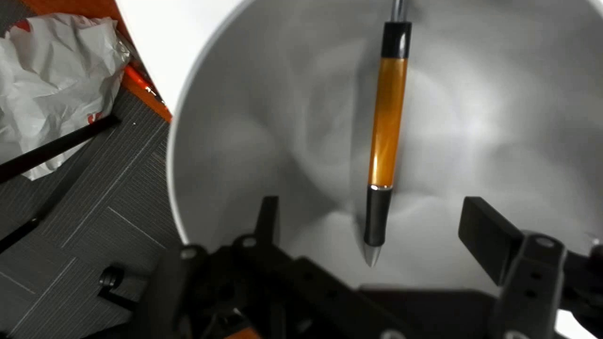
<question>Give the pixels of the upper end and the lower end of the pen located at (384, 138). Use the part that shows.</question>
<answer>(400, 0) and (370, 266)</answer>
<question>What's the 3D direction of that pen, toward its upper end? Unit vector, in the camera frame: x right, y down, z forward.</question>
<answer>(0.00, -0.90, -0.43)</answer>
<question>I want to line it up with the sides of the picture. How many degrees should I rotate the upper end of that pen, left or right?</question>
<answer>Turn it 6 degrees left</answer>
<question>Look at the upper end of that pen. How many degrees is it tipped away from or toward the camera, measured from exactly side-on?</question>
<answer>22 degrees toward the camera</answer>
